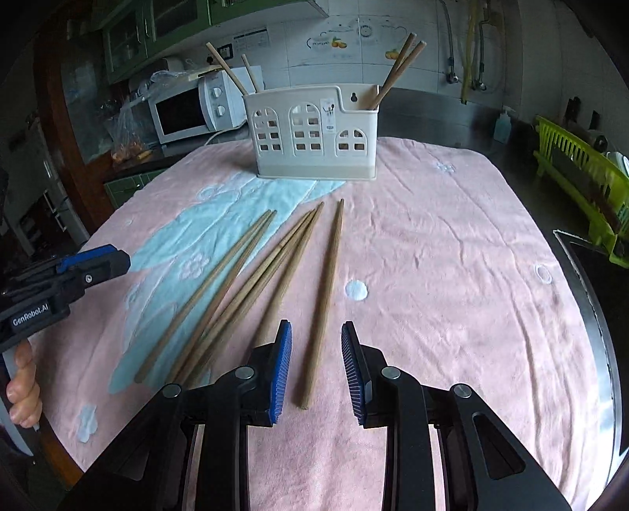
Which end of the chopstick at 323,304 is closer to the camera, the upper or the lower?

lower

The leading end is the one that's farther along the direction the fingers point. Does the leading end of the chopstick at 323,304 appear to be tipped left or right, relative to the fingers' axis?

right

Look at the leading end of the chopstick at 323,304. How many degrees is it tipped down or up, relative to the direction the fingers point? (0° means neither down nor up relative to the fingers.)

33° up

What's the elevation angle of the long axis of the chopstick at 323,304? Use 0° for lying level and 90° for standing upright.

1°

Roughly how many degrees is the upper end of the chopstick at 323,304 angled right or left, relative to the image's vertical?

10° right

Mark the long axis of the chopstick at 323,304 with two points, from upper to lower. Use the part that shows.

342,199 and 303,409

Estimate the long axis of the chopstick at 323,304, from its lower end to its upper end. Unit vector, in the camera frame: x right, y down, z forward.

x=0.17, y=-0.70, z=0.70

